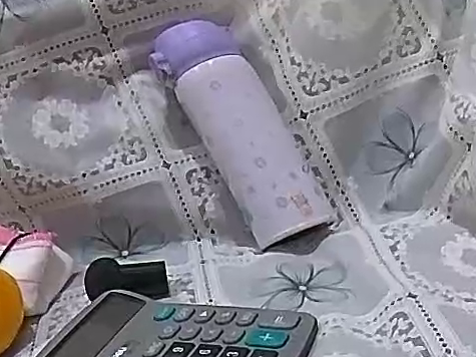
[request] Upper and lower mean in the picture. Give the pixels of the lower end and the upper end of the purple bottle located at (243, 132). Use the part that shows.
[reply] (302, 246) and (178, 23)
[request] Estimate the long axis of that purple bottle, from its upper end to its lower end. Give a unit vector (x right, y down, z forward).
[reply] [0.41, 0.89, -0.21]
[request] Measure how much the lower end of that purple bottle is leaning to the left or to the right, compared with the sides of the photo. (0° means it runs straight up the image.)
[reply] 29 degrees right
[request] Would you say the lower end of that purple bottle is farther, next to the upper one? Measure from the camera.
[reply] no
